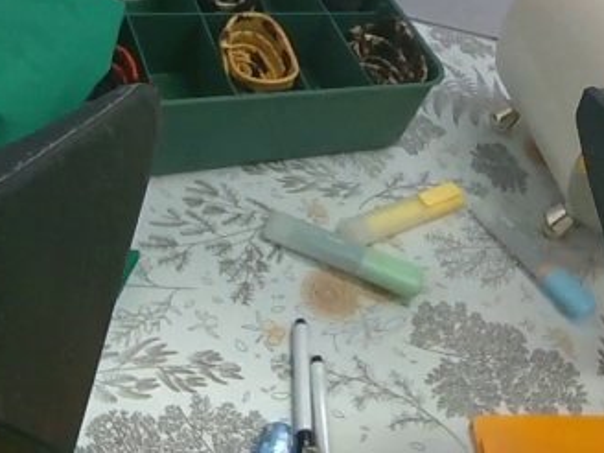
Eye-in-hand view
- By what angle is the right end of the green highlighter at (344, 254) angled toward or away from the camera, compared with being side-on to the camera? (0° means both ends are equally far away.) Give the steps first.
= Ends: right (422, 287); left (267, 222)
Axis, left to right (right, down, forward): [0.92, 0.38, -0.08]
Result: 1 degree toward.
